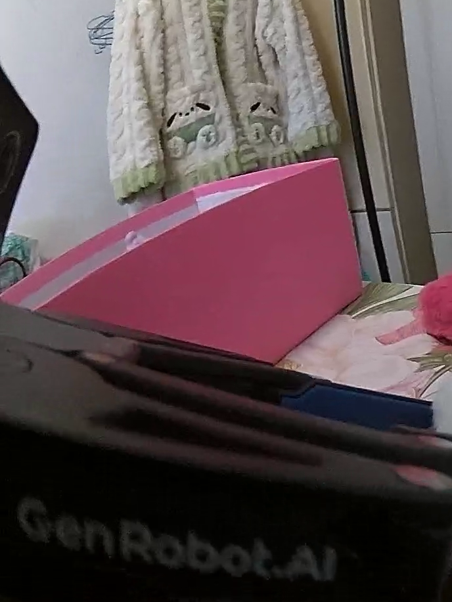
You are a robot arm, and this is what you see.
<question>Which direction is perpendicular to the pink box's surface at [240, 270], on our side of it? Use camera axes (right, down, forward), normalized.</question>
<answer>[0.59, 0.03, -0.80]</answer>
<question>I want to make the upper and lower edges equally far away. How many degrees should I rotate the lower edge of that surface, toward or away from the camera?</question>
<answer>0 deg</answer>
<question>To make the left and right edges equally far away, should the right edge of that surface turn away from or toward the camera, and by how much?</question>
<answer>turn it 38 deg toward the camera</answer>
